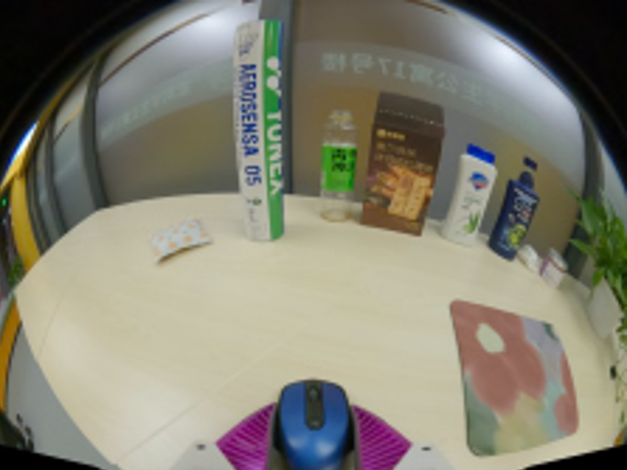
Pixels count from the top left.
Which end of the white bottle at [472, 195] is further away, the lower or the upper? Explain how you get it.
Ends: lower [457, 242]; upper [482, 148]
Axis, upper to lower (right, down, forward): [-0.03, 0.88, 0.47]
Result: The lower end.
